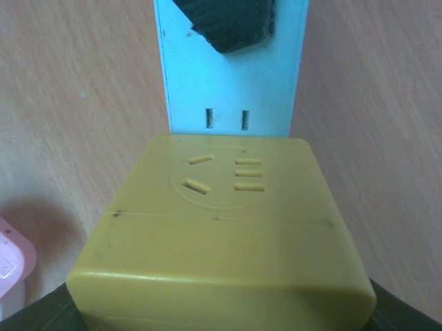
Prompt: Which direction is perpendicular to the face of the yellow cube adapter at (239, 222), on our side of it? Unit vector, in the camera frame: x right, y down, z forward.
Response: (0.02, -0.85, -0.53)

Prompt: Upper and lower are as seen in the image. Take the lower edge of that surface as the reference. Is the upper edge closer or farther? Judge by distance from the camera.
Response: Farther.

